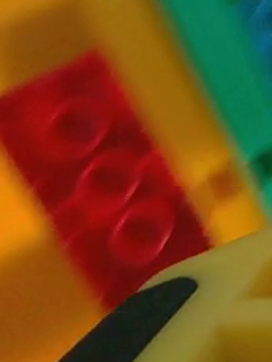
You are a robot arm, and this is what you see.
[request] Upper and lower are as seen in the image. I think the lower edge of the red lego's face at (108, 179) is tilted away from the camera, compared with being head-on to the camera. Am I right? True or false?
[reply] true
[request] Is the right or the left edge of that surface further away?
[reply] left
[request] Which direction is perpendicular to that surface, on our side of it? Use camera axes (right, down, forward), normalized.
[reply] [-0.13, 0.21, -0.97]
